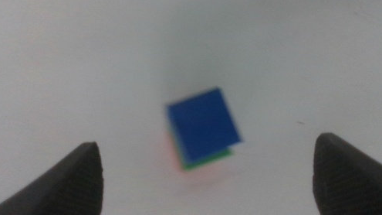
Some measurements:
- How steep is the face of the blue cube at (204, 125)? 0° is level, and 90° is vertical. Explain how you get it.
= Normal (right, down, forward): (0.07, -0.20, -0.98)
Up: (0.12, -0.20, -0.97)
Result: 3 degrees.
